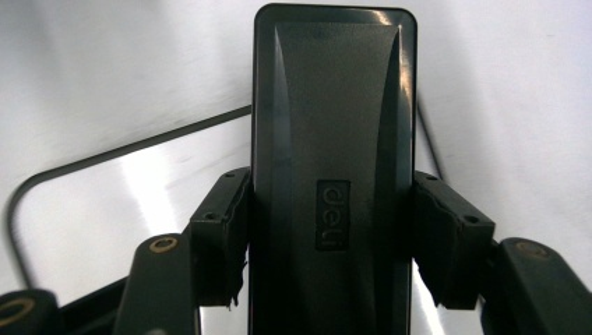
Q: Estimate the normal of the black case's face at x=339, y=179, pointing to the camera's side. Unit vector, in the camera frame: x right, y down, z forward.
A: x=0.00, y=-0.02, z=-1.00
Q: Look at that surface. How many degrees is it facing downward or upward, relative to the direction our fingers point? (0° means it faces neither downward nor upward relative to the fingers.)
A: 19 degrees upward.
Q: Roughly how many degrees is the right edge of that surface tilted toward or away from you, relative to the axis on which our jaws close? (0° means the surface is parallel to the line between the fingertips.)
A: 0 degrees.
